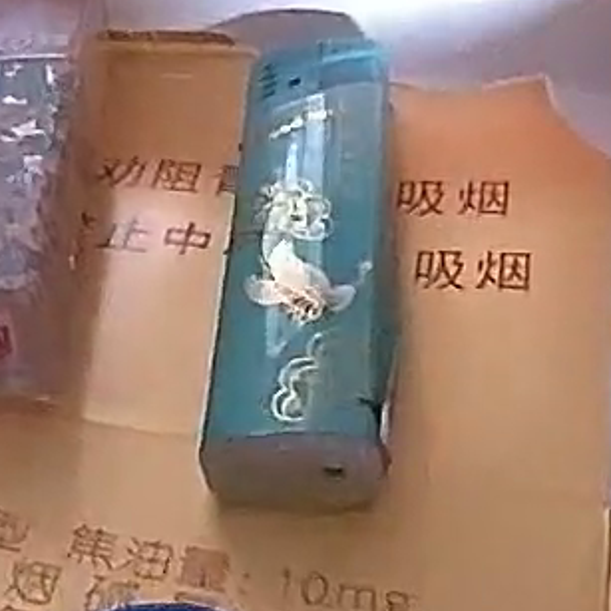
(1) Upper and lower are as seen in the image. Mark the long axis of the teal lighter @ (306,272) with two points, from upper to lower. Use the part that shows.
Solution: (326,35) and (283,509)
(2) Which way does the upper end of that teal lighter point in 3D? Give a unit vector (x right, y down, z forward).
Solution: [0.07, -0.72, 0.69]
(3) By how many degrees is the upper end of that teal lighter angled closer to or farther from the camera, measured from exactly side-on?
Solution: 47 deg farther
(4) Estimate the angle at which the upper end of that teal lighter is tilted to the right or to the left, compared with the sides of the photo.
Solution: 5 deg right
